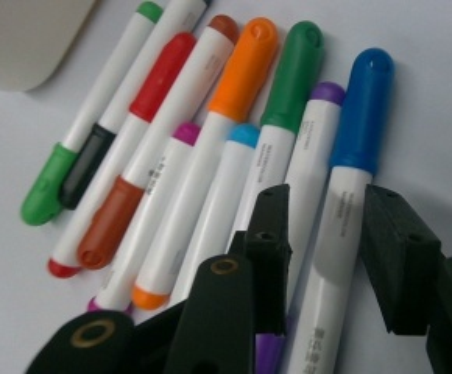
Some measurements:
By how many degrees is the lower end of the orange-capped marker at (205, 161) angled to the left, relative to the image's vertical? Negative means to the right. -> 24
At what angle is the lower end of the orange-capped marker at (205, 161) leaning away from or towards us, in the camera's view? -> 0°
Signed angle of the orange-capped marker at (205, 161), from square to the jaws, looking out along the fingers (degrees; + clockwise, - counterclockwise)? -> 24
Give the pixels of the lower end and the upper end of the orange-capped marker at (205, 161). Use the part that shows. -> (141, 307) and (268, 20)
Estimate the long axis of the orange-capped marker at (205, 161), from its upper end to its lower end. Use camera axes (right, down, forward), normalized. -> (-0.40, 0.92, 0.04)
